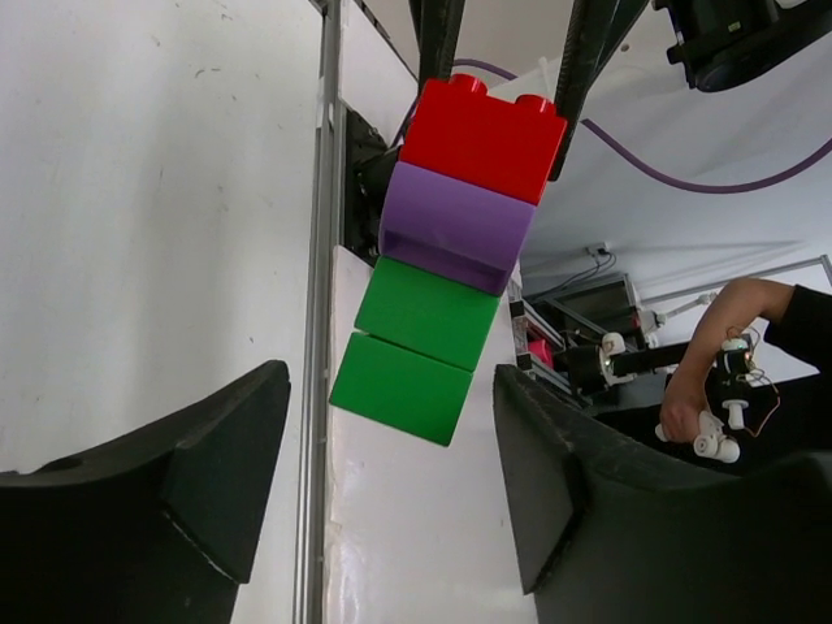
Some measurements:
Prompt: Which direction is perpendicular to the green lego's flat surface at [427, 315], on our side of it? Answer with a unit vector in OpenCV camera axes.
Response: (-0.08, 0.02, -1.00)

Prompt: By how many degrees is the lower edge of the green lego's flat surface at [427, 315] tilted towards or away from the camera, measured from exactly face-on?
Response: Away by 1°.

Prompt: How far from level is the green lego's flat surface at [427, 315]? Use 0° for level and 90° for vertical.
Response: 66°.

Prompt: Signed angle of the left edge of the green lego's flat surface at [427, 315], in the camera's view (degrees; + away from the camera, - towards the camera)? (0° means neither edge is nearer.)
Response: 3

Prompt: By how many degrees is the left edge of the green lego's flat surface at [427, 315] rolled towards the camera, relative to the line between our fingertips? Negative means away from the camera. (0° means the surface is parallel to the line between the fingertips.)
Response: -5

